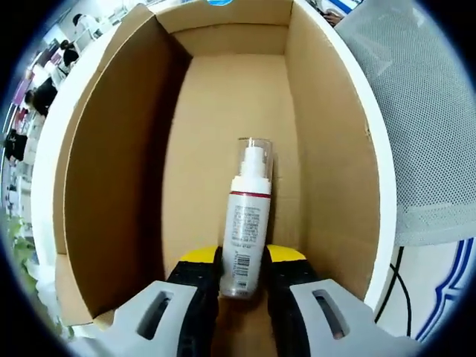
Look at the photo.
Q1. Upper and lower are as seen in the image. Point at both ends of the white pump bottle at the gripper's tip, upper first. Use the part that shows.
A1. (257,137) and (236,298)

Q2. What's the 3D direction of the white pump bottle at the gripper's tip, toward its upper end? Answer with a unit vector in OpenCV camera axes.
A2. x=0.14, y=-0.95, z=0.28

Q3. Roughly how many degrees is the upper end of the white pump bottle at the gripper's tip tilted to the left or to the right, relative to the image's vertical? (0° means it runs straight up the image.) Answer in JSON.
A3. {"direction": "right", "degrees": 7}

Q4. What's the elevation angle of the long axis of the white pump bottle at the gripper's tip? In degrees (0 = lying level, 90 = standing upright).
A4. 8°.

